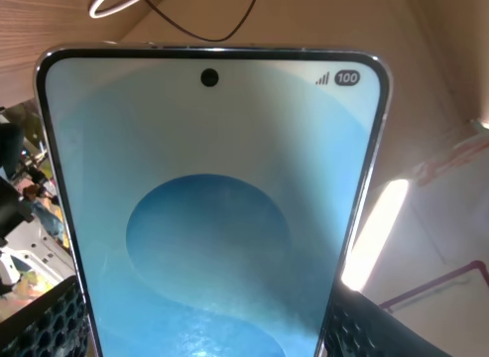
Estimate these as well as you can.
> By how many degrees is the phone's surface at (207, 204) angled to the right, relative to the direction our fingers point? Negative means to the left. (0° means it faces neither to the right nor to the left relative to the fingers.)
-1
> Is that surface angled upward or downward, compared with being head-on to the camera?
down
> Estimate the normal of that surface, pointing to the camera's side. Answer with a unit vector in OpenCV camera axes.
x=0.08, y=0.43, z=-0.90
